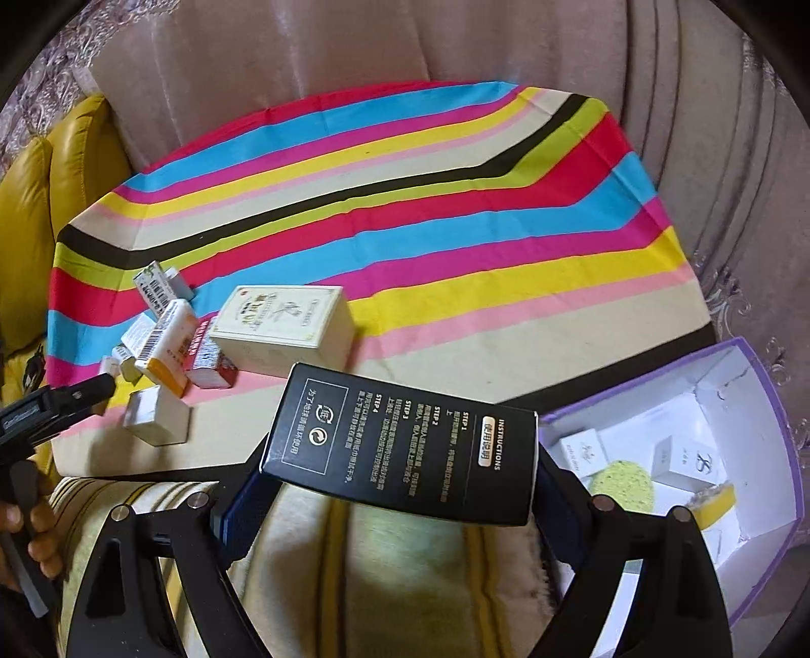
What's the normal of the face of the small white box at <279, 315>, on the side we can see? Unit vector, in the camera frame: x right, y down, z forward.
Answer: (-0.10, -0.60, -0.79)
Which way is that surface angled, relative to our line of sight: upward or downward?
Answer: upward
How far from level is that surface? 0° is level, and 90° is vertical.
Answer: 3 deg
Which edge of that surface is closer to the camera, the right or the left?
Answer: the right edge
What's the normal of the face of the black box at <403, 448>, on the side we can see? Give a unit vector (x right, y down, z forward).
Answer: (0.06, -0.52, -0.85)
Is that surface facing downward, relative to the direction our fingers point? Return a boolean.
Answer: false
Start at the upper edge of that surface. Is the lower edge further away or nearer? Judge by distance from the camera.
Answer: nearer
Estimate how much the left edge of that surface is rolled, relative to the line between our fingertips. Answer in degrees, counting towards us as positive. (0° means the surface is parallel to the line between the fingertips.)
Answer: 2
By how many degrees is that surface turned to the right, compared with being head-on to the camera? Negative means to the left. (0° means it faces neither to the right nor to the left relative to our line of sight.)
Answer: 3
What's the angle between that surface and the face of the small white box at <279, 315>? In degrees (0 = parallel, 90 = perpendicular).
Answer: 11 deg
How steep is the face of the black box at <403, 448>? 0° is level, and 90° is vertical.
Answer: 12 deg
